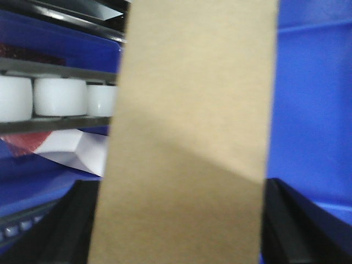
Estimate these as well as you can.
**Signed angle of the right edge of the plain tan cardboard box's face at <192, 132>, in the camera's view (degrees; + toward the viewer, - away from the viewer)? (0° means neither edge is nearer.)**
3

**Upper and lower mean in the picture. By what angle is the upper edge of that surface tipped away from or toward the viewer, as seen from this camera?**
4 deg away

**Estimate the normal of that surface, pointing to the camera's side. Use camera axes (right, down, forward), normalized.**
[-0.12, -0.08, -0.99]

